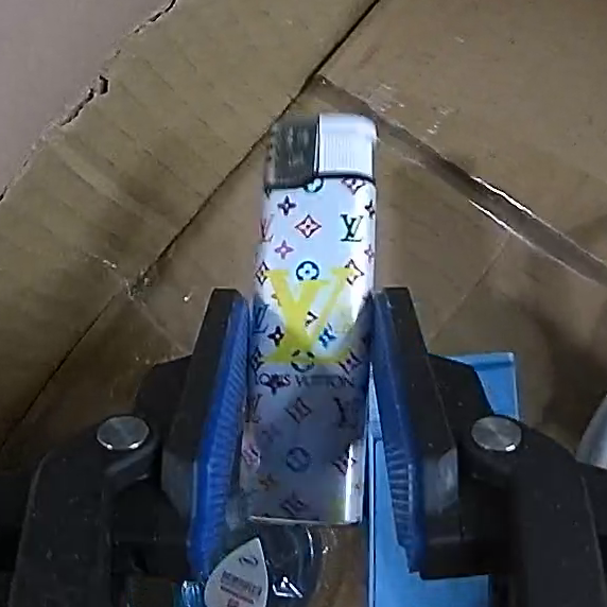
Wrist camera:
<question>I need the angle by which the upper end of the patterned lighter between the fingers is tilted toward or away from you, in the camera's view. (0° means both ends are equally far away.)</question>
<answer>8° away</answer>
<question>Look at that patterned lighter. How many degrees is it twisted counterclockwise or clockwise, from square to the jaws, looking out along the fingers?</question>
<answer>5° CW</answer>
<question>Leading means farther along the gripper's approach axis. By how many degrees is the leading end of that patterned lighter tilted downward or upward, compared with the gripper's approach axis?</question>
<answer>52° up</answer>
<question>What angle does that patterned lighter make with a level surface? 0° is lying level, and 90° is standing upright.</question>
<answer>3°</answer>
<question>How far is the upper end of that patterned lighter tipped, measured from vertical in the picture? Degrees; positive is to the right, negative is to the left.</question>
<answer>4</answer>
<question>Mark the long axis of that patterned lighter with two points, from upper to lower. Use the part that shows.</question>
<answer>x=325, y=114 and x=298, y=522</answer>
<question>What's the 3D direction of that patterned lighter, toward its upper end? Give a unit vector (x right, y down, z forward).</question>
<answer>[0.07, -0.99, 0.15]</answer>
